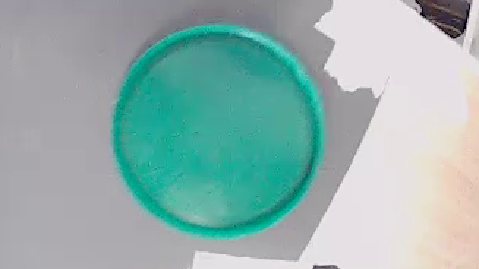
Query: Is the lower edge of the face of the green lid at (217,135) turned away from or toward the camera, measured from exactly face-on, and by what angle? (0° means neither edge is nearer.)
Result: Toward the camera by 2 degrees.
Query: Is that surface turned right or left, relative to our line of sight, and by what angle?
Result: Right by 3 degrees.
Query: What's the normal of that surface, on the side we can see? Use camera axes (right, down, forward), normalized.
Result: [0.11, -0.03, -0.99]
